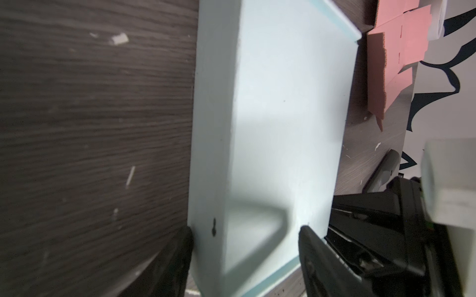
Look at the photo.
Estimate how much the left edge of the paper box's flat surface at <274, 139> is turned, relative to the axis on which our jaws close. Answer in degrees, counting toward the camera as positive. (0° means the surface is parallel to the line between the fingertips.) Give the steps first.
Normal (right, down, forward): x=0.56, y=0.18, z=-0.81
Line between the fingertips: x=1.00, y=0.00, z=-0.02
Result: 35
